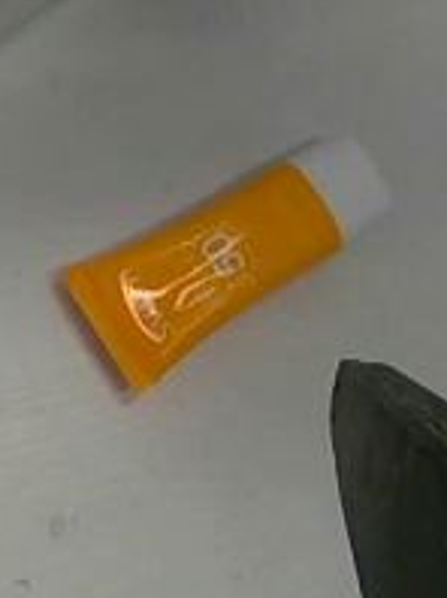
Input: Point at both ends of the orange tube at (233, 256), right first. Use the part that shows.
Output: (373, 167) and (97, 341)
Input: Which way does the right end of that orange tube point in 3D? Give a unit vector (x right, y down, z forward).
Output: (0.76, -0.50, 0.41)
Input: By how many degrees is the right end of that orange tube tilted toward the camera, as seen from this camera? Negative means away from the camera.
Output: -26
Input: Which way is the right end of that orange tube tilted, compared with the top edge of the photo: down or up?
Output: Up
